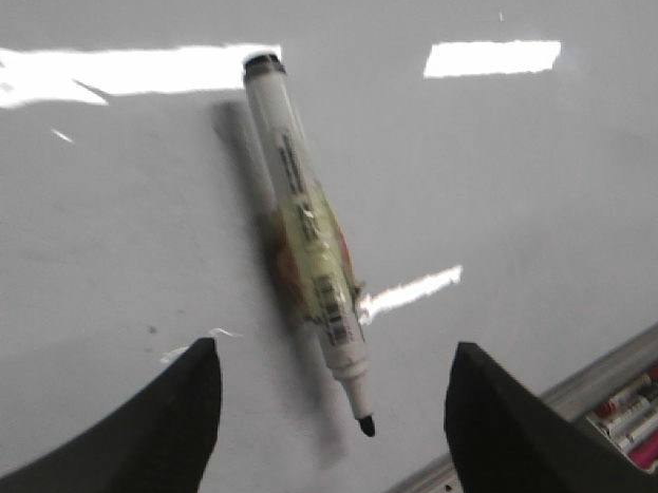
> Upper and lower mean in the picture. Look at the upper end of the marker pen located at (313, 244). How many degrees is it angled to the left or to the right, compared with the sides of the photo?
17° to the left
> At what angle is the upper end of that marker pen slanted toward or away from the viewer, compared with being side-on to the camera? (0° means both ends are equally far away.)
0°
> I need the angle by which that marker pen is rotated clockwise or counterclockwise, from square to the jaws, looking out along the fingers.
21° counterclockwise
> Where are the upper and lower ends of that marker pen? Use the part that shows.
(255, 56) and (371, 435)
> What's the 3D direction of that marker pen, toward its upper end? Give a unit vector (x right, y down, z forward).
[-0.30, -0.96, -0.01]
